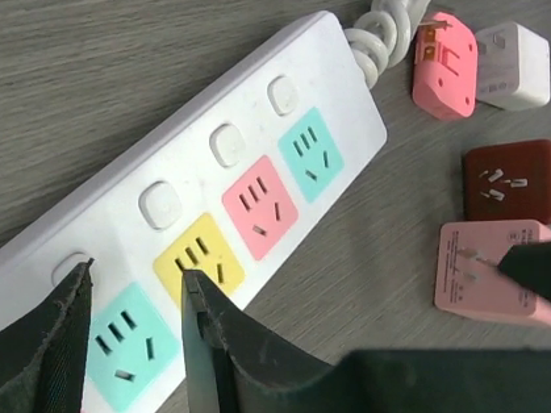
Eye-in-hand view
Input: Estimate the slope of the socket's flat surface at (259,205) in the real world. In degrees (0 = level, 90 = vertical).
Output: 0°
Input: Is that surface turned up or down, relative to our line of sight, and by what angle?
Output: Up by 5°
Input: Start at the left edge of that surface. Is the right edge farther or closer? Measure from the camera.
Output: Farther
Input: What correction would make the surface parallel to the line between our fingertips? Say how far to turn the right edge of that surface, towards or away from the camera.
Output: Turn it towards the camera by 32°
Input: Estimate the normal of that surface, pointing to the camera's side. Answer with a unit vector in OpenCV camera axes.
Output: [0.73, -0.06, -0.68]
